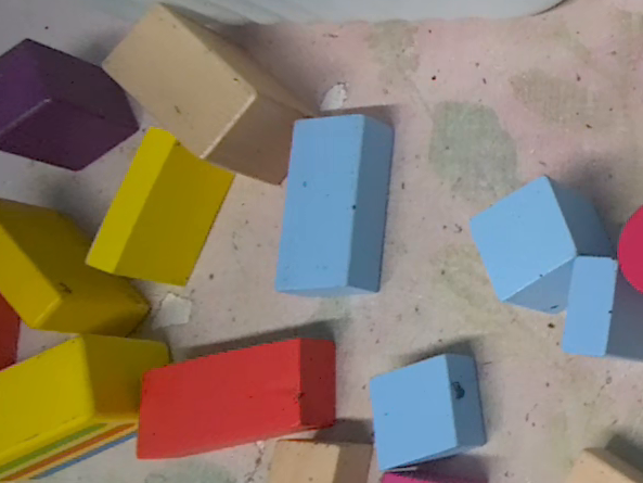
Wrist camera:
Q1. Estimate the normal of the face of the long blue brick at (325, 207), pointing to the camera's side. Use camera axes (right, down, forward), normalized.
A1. (-0.67, -0.22, -0.71)

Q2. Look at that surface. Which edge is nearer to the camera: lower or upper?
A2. the lower edge

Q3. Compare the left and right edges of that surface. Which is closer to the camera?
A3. the right edge

